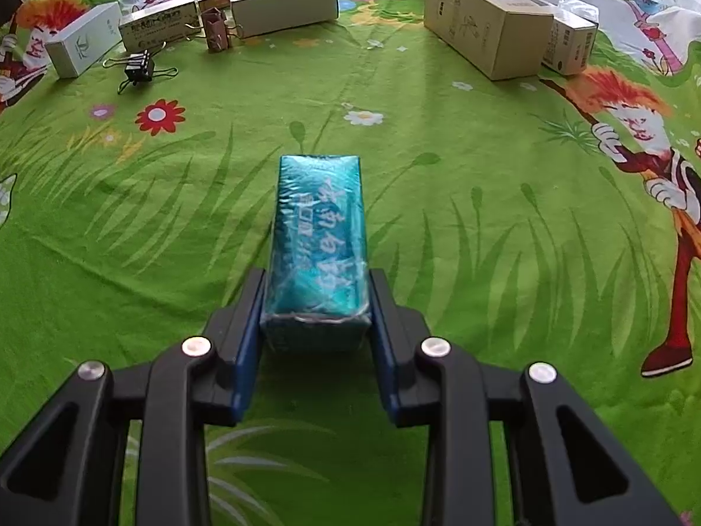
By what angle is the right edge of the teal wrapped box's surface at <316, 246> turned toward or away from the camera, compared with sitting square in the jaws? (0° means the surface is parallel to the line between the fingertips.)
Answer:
0°.
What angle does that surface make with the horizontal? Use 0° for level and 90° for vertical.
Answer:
4°.
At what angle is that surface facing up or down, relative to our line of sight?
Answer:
Up by 33°.
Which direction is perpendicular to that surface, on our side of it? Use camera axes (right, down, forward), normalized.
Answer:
x=0.07, y=-0.50, z=-0.86
